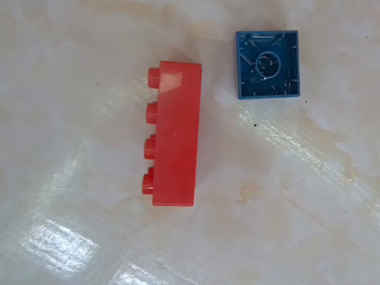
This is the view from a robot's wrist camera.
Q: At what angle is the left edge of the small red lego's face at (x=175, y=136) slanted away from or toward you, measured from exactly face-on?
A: Away by 4 degrees
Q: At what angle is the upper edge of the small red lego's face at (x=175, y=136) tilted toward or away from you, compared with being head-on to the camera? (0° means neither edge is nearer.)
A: Toward by 7 degrees
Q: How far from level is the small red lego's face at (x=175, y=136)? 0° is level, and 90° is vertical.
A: 0 degrees
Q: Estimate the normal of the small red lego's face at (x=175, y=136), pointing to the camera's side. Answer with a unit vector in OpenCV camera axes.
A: [-0.03, 0.13, -0.99]
